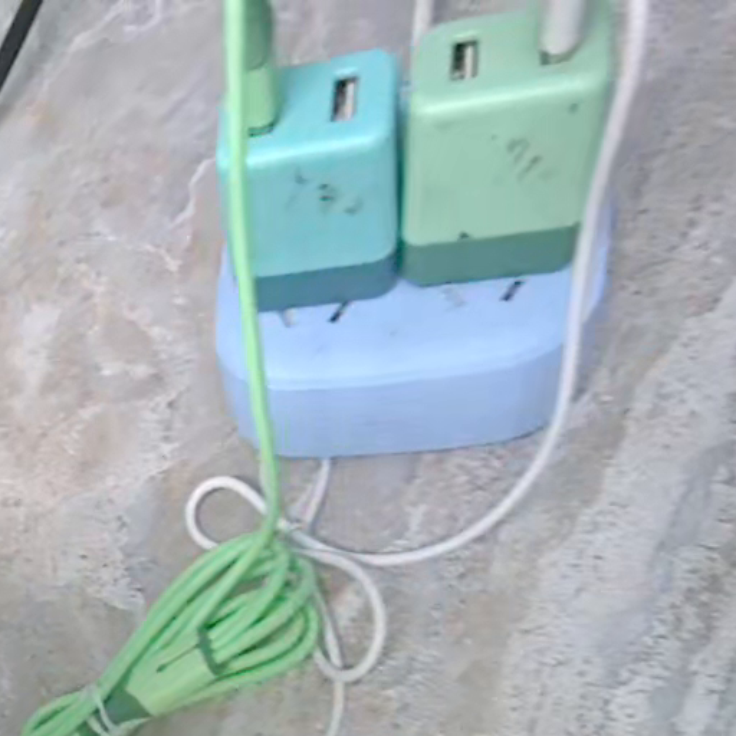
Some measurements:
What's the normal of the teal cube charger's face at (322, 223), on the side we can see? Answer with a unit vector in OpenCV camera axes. (-0.01, 0.74, -0.68)
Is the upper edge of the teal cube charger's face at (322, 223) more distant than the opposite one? No.
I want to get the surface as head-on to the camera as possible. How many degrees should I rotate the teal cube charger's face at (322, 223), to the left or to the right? Turn it 1° right.
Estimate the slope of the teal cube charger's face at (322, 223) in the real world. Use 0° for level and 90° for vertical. 89°.
